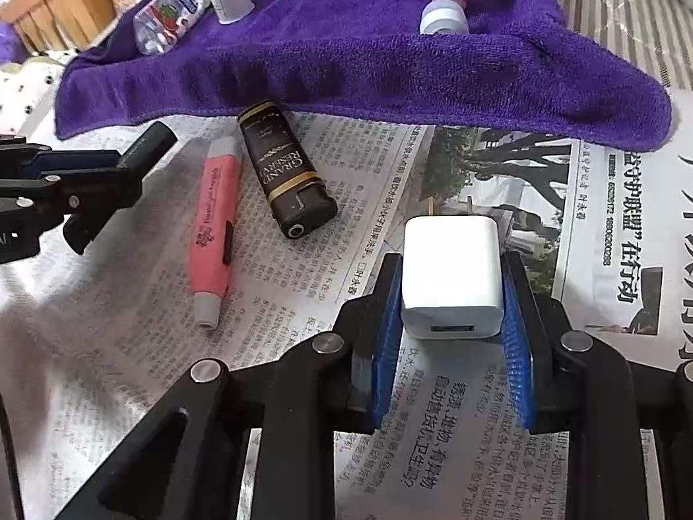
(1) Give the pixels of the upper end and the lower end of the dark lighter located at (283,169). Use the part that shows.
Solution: (252,107) and (316,229)
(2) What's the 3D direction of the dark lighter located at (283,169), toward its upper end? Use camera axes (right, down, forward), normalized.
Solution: x=-0.46, y=-0.73, z=0.51
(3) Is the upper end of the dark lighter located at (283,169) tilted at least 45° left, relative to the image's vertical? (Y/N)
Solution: N
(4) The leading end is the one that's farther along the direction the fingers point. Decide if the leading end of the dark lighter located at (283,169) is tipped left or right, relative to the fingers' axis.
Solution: Left.
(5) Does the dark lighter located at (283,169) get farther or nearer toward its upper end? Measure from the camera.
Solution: Farther.
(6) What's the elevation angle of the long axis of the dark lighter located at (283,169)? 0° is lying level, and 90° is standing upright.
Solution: 3°.
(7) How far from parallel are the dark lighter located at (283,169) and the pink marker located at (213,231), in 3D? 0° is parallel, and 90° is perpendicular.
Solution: 25°.
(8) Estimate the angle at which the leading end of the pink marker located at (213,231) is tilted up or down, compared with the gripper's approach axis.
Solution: Up by 37°.
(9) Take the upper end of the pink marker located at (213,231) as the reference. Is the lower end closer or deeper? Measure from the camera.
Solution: Closer.
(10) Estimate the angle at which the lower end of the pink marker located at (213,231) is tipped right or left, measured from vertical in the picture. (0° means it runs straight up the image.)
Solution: Left by 7°.
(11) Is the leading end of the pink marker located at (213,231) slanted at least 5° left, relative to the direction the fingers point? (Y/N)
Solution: Y
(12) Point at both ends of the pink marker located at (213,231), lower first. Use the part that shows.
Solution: (206,329) and (229,134)
